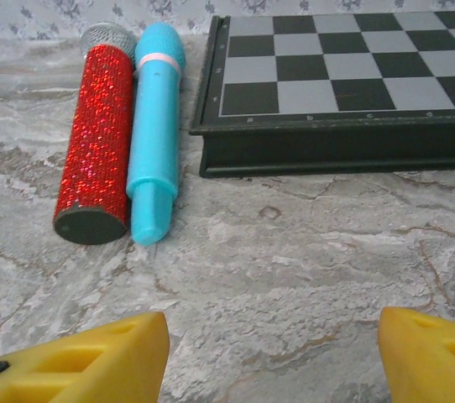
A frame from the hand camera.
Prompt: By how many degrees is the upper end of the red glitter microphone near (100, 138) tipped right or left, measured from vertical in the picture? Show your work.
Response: Ends: upper (112, 23); lower (89, 244)
Result: right by 6 deg

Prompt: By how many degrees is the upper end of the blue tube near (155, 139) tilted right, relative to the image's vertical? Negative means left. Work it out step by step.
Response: Ends: upper (161, 23); lower (149, 245)
Result: 3

